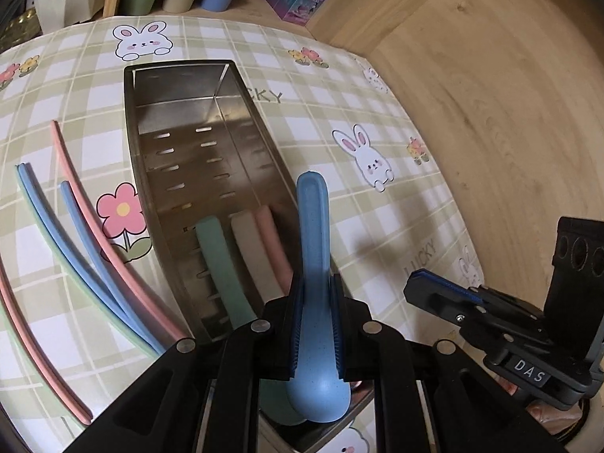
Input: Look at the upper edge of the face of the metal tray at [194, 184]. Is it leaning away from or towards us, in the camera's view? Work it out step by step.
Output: Normal (right, down, forward): (0.51, -0.34, -0.79)
Result: Away.
